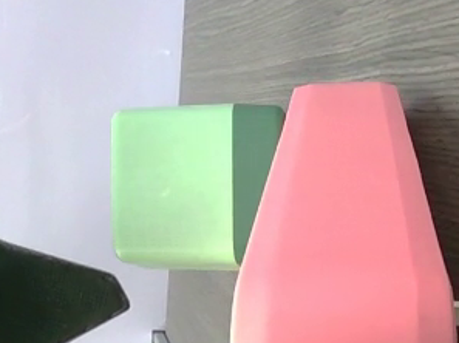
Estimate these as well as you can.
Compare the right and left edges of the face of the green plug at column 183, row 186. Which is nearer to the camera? the right edge
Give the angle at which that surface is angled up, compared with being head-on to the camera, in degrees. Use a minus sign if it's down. 10
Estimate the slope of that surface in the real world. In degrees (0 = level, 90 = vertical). 54 degrees
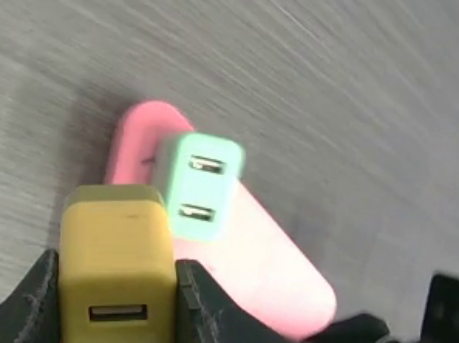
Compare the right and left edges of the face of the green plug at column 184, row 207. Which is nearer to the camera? the left edge
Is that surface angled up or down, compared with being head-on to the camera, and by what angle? 8 degrees down
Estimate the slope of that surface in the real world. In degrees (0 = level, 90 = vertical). 21 degrees
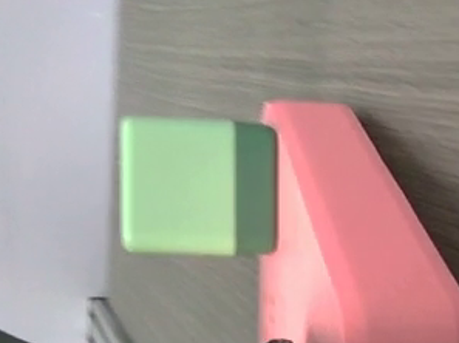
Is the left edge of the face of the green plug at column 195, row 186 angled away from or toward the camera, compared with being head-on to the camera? away from the camera
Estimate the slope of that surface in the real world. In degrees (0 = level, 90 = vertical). 55 degrees
